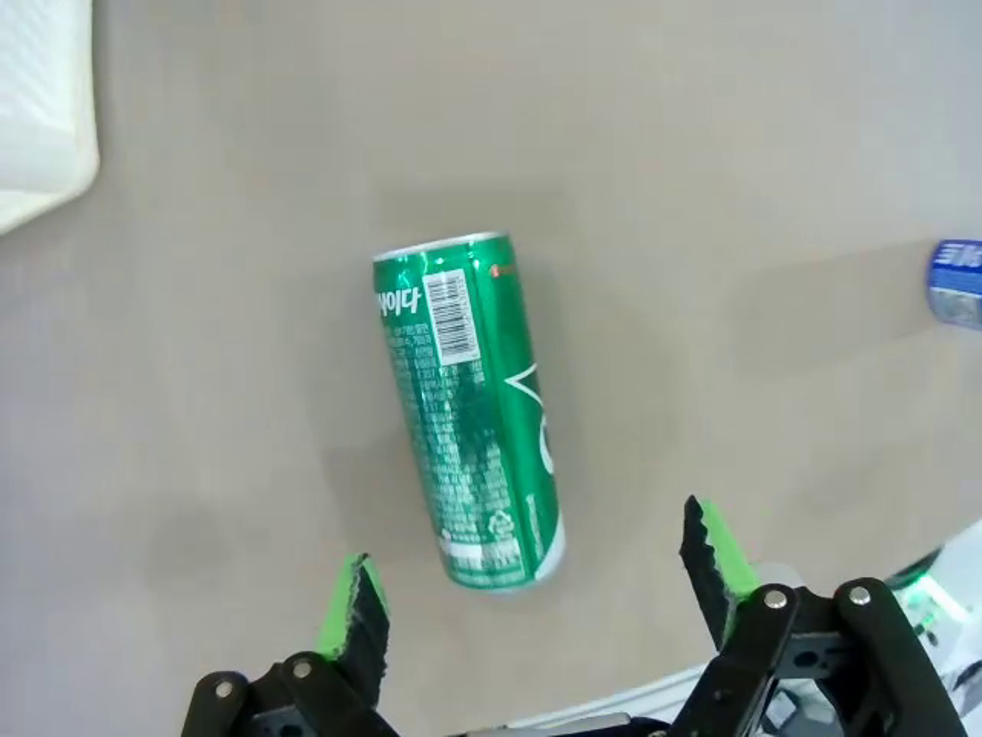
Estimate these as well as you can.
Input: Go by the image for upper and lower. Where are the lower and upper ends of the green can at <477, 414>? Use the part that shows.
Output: <509, 589> and <446, 238>
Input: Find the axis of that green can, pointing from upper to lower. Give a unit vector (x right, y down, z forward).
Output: (0.16, 0.97, 0.20)
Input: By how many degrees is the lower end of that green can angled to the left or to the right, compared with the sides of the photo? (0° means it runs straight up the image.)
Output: right by 10°
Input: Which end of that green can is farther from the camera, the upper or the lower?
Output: lower
